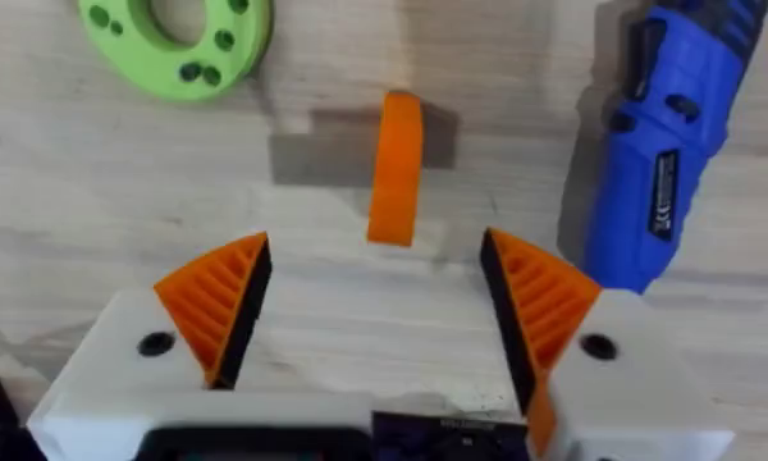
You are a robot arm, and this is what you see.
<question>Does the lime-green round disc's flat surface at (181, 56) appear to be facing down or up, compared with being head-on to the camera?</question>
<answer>Down</answer>
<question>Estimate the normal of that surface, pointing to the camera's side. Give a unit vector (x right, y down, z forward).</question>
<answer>[-0.03, 0.50, -0.86]</answer>
